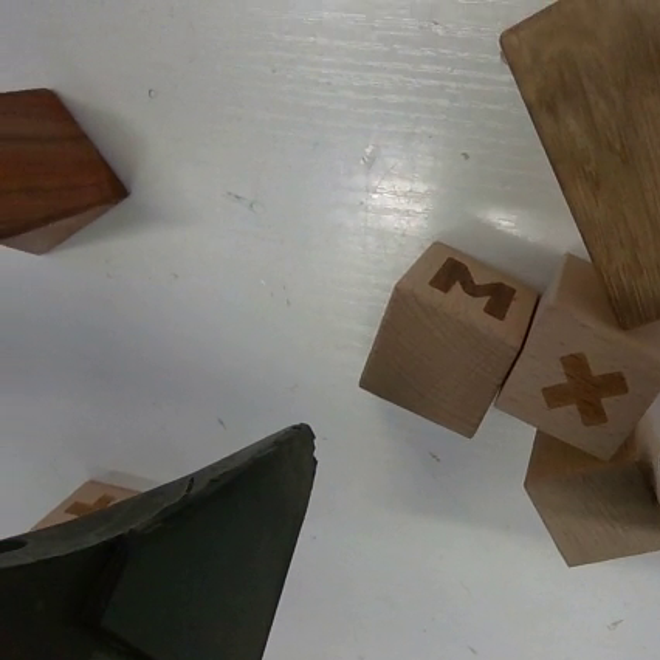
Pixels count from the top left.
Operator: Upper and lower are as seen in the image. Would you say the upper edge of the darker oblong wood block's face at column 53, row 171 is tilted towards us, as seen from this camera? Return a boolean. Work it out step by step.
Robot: Normal (right, down, forward): [0.75, -0.32, -0.58]
Result: false
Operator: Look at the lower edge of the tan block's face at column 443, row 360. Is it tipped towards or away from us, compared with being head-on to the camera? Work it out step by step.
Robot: Normal (right, down, forward): [-0.41, 0.41, -0.82]
Result: away
